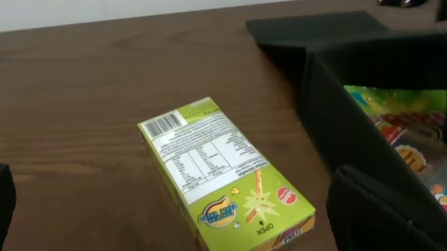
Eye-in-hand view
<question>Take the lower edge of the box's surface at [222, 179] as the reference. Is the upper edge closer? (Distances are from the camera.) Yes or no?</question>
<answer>No</answer>
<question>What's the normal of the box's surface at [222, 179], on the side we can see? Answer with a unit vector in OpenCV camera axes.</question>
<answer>(0.01, -0.68, -0.73)</answer>
